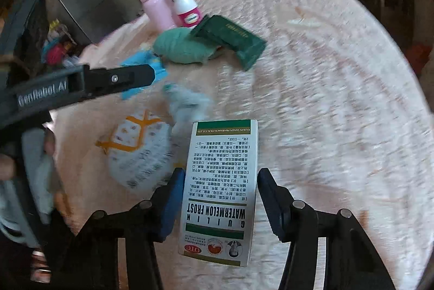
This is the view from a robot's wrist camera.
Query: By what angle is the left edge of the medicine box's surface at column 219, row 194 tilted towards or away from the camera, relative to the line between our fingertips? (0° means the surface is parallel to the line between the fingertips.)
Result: away from the camera by 13°
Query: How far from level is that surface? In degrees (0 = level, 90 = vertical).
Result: 6°
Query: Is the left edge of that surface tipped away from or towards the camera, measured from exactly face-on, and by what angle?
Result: away from the camera by 13°
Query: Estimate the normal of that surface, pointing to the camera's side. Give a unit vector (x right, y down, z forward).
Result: [-0.23, -0.36, -0.90]
